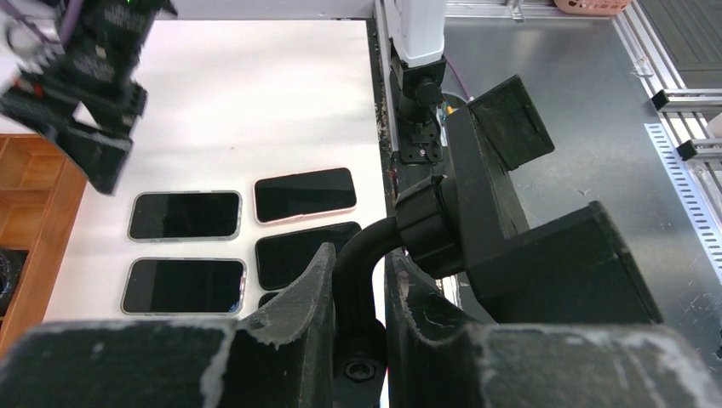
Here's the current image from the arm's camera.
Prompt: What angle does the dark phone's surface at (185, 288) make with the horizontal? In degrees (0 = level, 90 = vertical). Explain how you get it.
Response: Normal (right, down, forward): x=0.04, y=-0.44, z=-0.90
Up: x=0.05, y=-0.44, z=-0.89
Result: 1°

